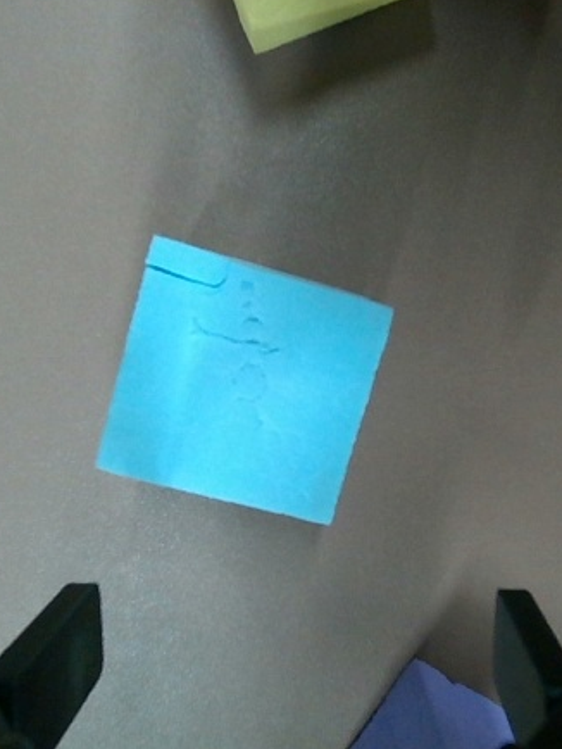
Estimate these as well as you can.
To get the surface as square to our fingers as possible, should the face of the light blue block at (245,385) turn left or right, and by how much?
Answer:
Turn it left by 6°.
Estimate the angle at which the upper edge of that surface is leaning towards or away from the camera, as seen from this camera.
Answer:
Towards the camera by 10°.
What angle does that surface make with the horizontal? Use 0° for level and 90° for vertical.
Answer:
1°.
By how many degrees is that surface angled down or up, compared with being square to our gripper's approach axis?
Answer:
Down by 4°.
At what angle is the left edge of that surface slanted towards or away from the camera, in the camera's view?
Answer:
Away from the camera by 3°.
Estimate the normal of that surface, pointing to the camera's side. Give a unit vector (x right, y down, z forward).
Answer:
[0.01, 0.16, -0.99]
